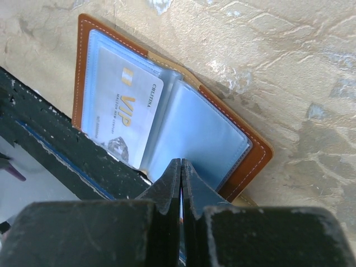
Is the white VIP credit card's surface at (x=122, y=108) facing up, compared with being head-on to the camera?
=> no
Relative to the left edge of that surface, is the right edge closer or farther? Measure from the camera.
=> closer
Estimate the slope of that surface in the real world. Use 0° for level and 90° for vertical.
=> 3 degrees
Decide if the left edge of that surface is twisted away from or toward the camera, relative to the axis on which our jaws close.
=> away
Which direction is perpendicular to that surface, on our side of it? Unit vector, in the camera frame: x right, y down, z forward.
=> [-0.48, 0.40, -0.78]
